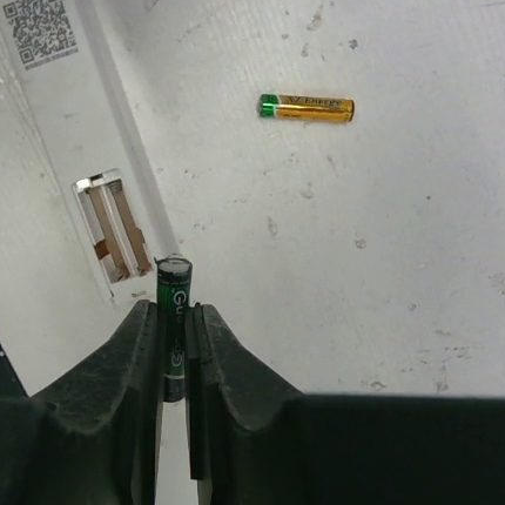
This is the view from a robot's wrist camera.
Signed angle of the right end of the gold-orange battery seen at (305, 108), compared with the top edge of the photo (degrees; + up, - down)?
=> -3
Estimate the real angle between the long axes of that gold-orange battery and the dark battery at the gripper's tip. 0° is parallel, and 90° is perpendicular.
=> 88°
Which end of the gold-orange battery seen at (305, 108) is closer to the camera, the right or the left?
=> left
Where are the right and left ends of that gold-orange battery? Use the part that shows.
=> (354, 111) and (258, 105)
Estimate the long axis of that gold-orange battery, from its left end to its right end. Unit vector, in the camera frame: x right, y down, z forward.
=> [0.99, 0.06, 0.11]
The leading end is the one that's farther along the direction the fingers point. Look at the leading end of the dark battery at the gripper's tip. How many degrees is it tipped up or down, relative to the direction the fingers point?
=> 53° up
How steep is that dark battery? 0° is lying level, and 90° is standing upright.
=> 1°
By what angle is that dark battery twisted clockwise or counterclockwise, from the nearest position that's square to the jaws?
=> 1° clockwise
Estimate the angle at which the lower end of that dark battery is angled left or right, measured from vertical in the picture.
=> 0°
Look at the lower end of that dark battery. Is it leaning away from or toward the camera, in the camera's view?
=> away
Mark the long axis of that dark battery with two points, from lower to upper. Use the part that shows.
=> (172, 402) and (174, 255)
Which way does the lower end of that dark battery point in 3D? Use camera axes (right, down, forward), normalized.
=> [-0.04, 0.97, 0.23]
